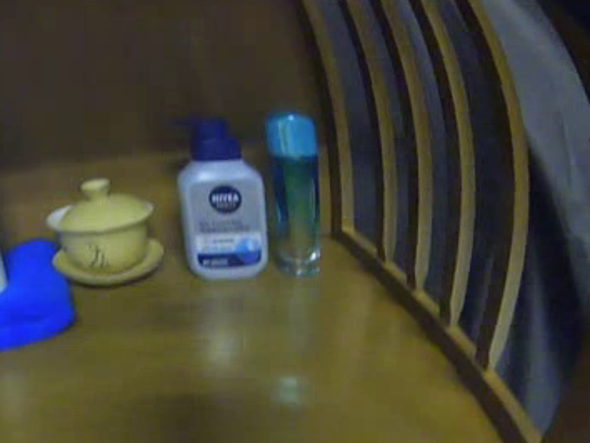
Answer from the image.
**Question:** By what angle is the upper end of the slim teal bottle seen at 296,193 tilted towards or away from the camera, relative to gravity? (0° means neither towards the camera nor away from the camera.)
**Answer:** towards the camera by 3°

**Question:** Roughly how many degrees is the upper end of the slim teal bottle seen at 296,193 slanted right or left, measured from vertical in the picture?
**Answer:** left by 3°

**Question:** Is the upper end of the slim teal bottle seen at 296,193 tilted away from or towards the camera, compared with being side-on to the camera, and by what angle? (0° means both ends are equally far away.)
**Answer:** towards the camera by 20°

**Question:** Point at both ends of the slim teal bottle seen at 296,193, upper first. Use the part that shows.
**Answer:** 288,113 and 295,275

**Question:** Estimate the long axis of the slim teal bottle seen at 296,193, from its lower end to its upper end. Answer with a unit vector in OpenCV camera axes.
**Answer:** (0.05, -0.92, -0.39)

